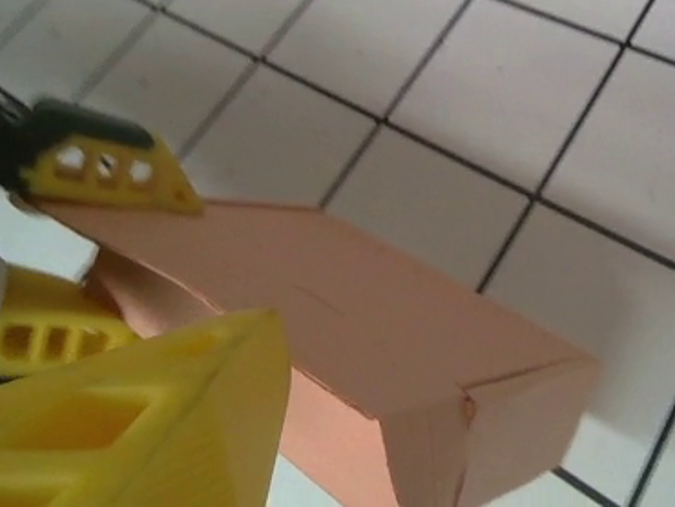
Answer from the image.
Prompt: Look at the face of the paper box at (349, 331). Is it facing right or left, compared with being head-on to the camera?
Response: right

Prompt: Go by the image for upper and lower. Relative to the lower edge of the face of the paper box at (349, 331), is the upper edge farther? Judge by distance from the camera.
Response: yes

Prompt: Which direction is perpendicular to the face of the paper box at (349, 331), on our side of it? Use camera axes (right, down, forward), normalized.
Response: [0.27, -0.93, -0.26]

